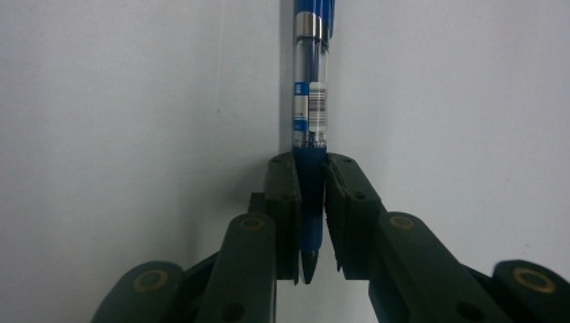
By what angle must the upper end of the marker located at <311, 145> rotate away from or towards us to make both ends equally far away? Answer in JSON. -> {"turn": "away", "degrees": 8}
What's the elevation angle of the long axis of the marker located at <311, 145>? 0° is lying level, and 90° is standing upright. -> 2°.
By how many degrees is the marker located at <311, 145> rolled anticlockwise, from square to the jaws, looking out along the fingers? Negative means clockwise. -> 2
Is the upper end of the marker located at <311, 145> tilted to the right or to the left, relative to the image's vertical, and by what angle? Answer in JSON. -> {"direction": "none", "degrees": 0}
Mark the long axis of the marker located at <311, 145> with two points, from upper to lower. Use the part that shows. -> <309, 0> and <312, 283>
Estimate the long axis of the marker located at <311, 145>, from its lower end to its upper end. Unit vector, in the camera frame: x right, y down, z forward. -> (-0.02, -0.99, -0.17)
